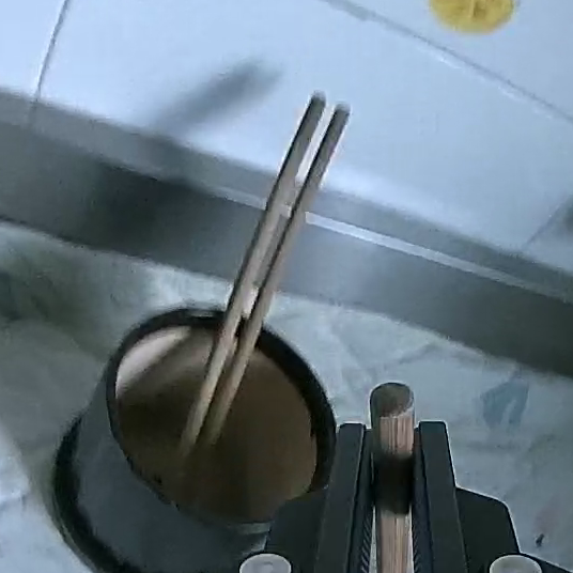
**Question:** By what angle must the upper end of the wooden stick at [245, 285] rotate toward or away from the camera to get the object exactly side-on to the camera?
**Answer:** Turn it 4 degrees away from the camera.

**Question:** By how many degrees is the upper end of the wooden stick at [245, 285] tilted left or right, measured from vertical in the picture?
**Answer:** 21 degrees right.

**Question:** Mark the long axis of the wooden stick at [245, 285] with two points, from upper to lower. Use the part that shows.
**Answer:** [321, 95] and [177, 477]

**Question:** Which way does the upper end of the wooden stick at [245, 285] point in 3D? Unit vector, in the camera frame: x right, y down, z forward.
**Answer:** [0.36, -0.93, -0.04]

